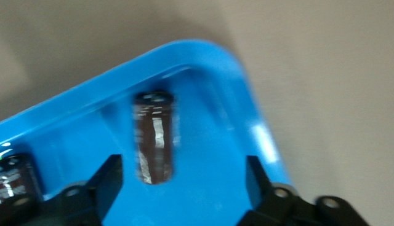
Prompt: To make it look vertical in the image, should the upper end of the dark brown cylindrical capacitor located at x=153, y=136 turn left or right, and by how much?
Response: Turn it right by 2 degrees.

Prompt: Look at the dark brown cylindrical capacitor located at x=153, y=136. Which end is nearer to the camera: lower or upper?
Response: Upper.

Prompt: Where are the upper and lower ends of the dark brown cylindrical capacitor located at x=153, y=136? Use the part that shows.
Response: x=151, y=92 and x=155, y=184

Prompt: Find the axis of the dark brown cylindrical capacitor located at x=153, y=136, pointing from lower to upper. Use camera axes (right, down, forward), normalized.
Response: x=0.01, y=-0.93, z=-0.38

